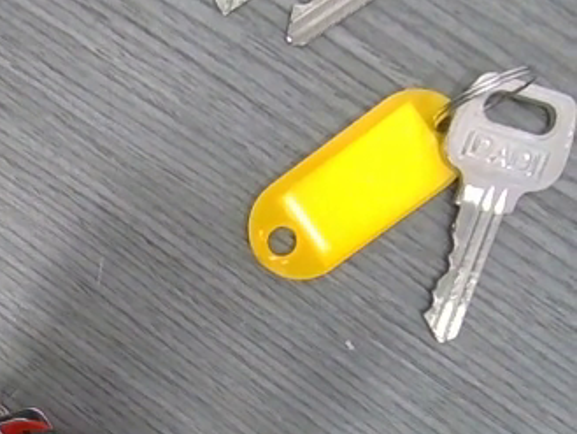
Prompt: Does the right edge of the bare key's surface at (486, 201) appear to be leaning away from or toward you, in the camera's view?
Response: away

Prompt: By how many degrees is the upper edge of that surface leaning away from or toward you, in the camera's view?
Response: away by 2 degrees

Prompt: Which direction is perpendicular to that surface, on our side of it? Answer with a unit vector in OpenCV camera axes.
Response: (0.33, -0.03, -0.94)

